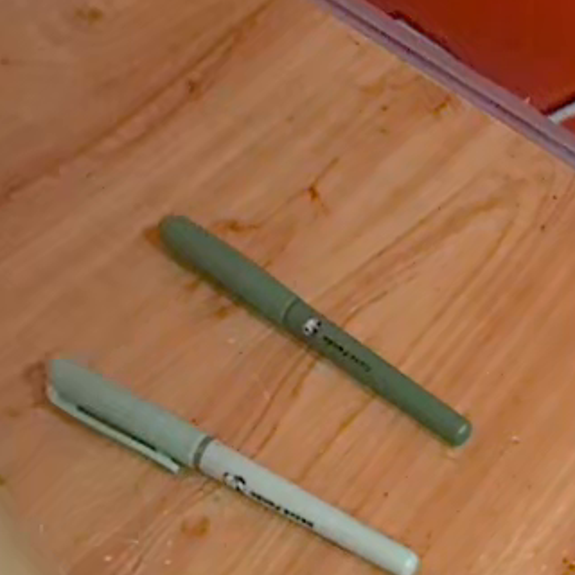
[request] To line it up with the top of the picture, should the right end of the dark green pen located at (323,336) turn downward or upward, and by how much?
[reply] turn it up by 35°
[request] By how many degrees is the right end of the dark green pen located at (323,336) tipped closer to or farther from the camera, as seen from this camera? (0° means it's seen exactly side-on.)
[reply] closer by 23°
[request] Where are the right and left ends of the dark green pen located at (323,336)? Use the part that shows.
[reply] (468,439) and (162,222)
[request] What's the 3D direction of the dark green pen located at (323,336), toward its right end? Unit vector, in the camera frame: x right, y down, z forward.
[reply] [0.77, 0.49, -0.41]
